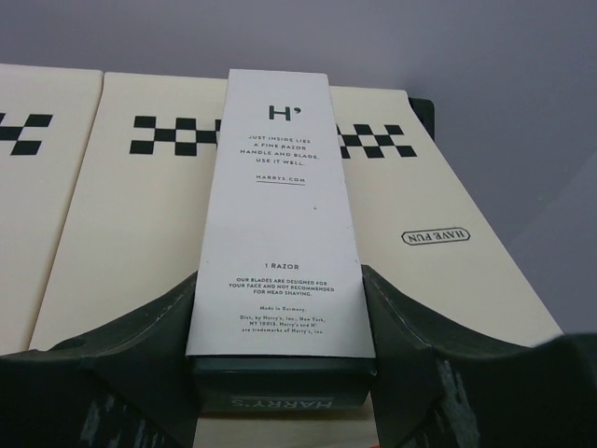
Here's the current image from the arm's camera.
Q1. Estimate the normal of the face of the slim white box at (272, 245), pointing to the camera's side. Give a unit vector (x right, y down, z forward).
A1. [0.13, -0.65, -0.75]

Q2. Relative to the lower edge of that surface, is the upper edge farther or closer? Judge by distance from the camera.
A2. farther

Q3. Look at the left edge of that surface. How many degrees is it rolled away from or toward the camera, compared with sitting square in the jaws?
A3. toward the camera by 8 degrees

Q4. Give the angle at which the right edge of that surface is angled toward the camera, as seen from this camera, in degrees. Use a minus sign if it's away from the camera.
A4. -5

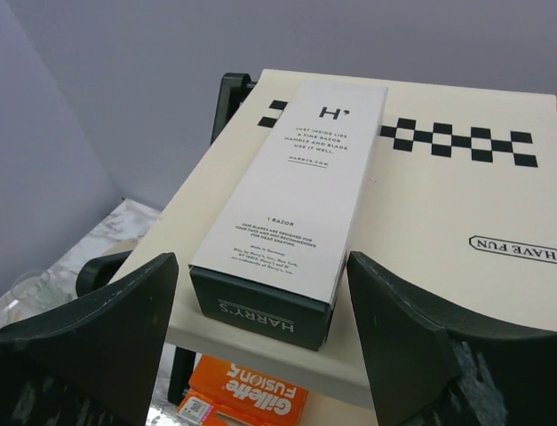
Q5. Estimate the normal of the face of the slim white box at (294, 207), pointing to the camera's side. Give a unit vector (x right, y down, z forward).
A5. [-0.05, -0.68, -0.73]

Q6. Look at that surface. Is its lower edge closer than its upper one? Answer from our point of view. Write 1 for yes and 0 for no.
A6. 1

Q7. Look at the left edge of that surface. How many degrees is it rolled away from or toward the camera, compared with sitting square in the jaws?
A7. away from the camera by 3 degrees

